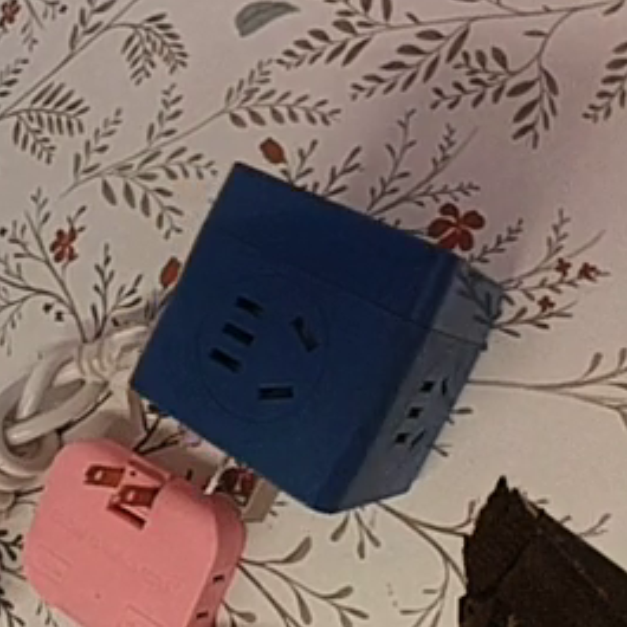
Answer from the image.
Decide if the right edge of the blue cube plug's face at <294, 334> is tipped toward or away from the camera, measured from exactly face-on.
toward
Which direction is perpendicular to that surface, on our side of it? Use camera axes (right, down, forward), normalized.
x=-0.40, y=-0.11, z=-0.91
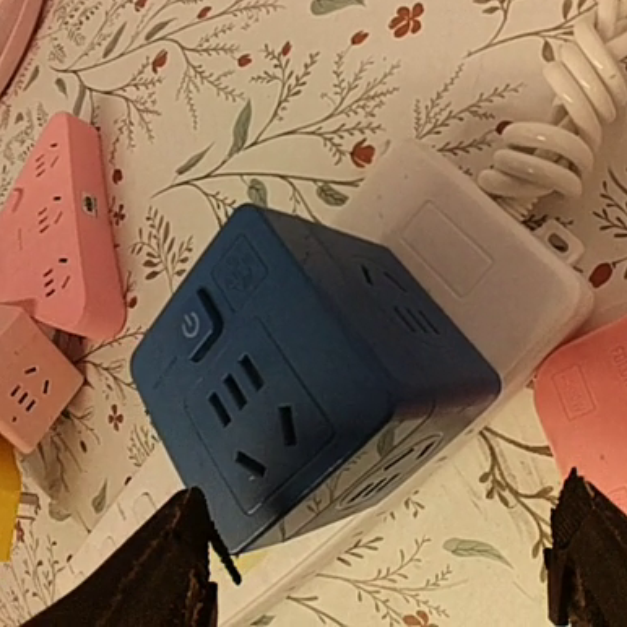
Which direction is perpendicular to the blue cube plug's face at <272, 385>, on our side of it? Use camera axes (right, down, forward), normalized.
x=-0.59, y=-0.07, z=-0.80
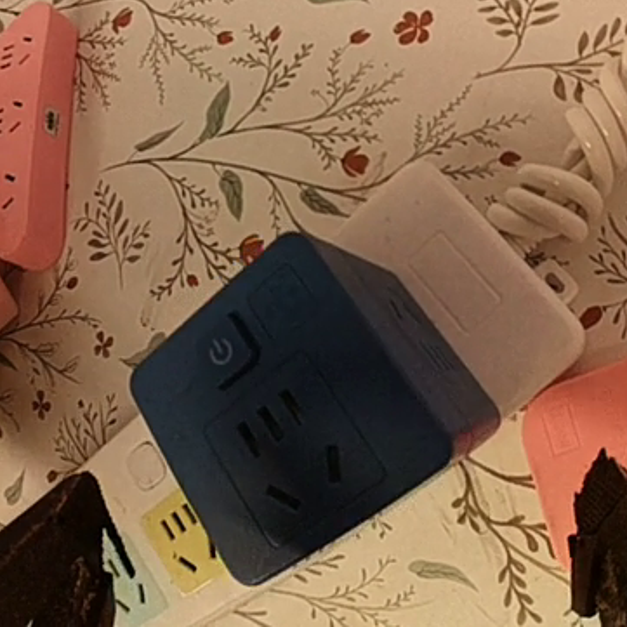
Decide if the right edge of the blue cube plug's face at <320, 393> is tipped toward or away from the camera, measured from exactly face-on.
toward
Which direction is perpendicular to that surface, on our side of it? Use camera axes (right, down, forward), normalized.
x=-0.43, y=-0.09, z=-0.90
